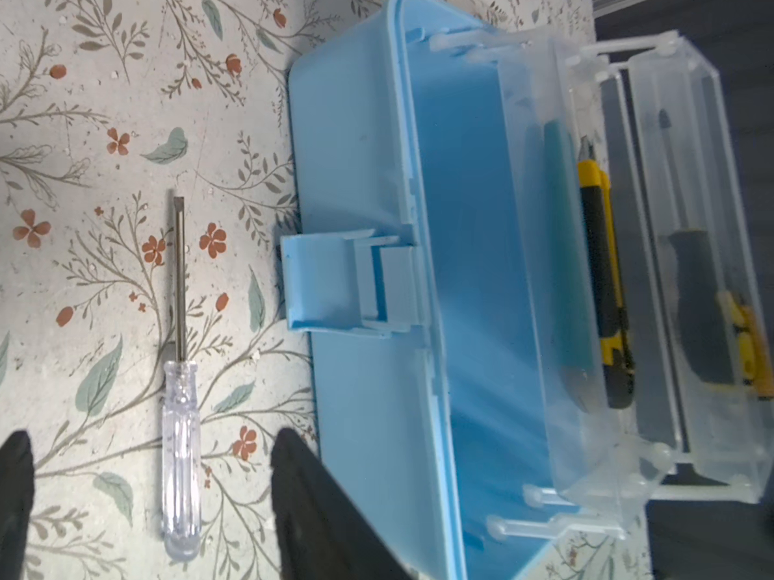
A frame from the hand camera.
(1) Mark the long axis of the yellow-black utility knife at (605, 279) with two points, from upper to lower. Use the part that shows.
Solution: (590, 159) and (621, 408)
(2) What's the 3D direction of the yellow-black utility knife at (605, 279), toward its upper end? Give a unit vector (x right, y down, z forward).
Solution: x=0.06, y=-0.98, z=0.21
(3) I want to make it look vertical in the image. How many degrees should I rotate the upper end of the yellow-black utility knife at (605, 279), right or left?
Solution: turn it 7° right
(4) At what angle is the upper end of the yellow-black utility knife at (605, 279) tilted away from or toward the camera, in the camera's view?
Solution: 15° away from the camera
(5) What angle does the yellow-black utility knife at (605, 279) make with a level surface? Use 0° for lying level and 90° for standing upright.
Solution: 3°
